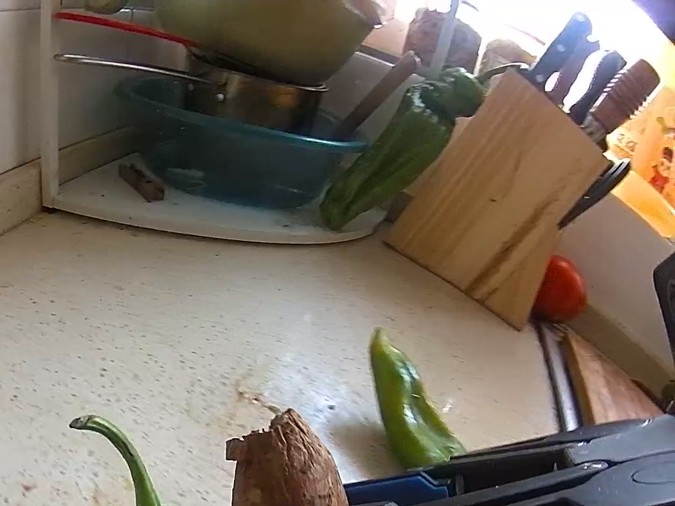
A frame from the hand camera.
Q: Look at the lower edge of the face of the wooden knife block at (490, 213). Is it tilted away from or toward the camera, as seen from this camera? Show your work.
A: Normal (right, down, forward): [-0.33, 0.29, -0.90]
Result: Away
